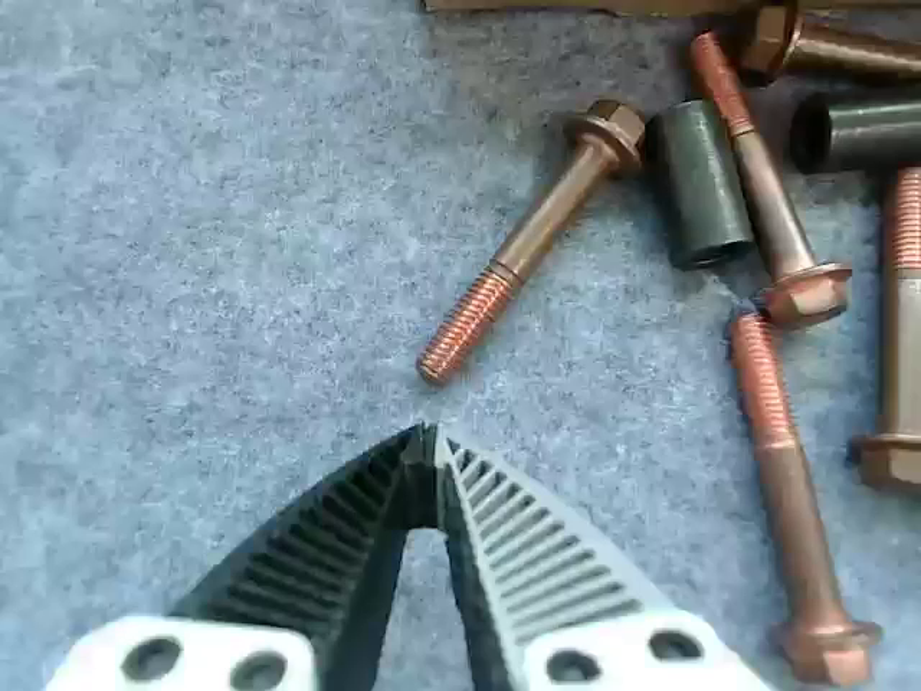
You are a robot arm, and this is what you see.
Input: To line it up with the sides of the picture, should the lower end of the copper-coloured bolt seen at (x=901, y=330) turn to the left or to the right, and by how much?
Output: Turn it right by 1°
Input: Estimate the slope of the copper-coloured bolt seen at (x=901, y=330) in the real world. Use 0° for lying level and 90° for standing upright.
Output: 5°
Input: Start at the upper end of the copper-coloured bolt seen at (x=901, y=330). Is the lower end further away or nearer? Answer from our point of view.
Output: Nearer
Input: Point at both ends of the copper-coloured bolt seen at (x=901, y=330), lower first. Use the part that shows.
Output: (x=896, y=489) and (x=904, y=169)
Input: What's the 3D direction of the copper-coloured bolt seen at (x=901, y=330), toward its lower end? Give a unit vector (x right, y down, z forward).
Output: (-0.21, 0.94, -0.28)
